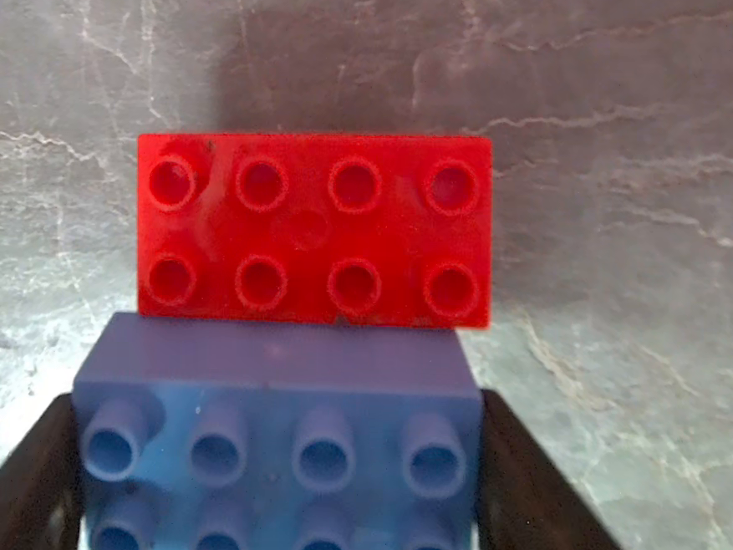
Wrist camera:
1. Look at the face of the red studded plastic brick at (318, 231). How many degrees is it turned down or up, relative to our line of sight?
down by 12°
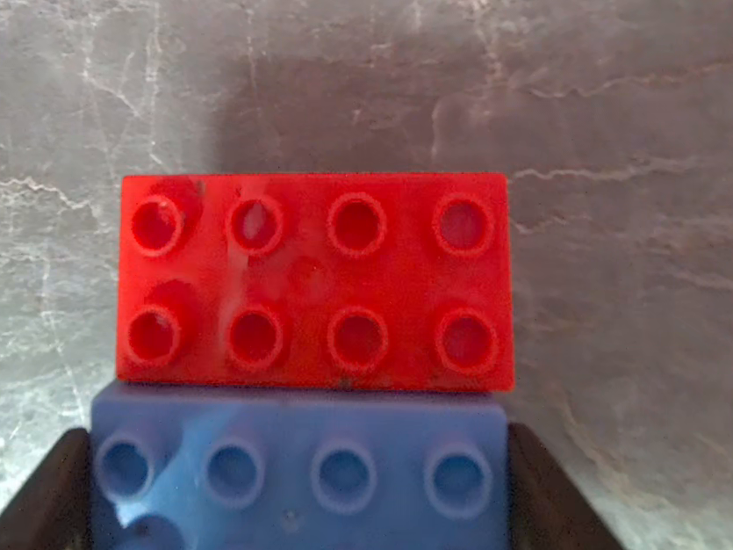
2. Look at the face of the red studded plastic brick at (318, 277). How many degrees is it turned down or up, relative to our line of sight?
down by 7°
